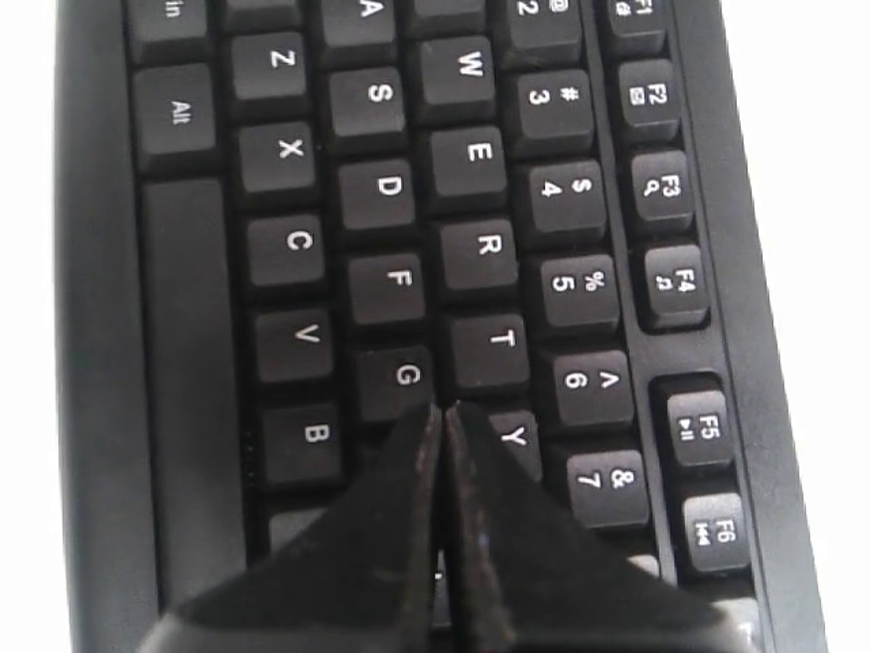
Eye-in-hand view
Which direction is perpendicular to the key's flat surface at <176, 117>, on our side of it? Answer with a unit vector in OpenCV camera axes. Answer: x=-0.05, y=-0.06, z=-1.00
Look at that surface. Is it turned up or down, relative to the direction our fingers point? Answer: up
